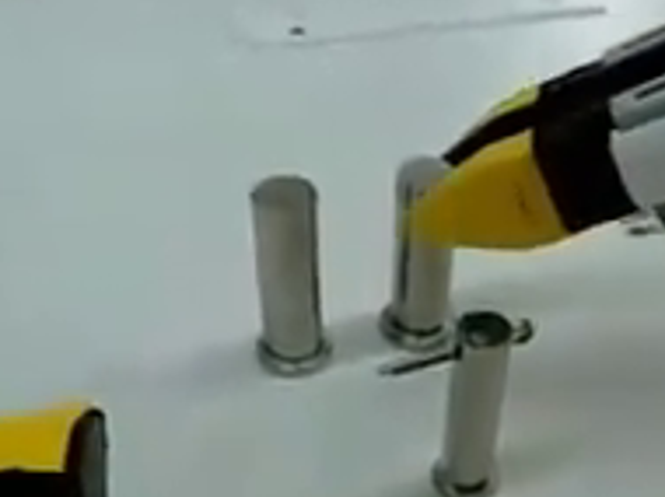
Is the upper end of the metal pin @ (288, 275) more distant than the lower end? no
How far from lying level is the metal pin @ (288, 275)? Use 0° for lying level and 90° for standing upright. 89 deg
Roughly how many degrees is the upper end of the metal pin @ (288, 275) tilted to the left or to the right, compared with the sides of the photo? 3 deg to the left
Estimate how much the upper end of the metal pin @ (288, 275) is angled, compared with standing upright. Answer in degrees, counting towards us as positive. -1
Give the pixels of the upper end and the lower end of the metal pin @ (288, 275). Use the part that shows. (283, 176) and (295, 373)
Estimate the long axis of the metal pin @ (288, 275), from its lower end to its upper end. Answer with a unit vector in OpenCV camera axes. [0.00, -0.81, -0.59]
